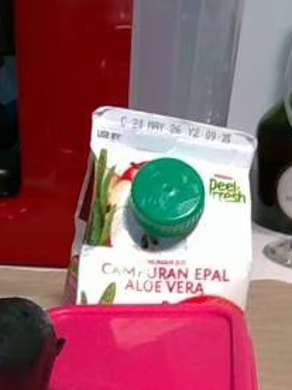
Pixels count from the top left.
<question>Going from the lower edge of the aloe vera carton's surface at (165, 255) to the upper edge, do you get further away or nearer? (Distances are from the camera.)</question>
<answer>Further away.</answer>
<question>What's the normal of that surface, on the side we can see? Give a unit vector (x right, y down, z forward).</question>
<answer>x=-0.02, y=-0.27, z=-0.96</answer>
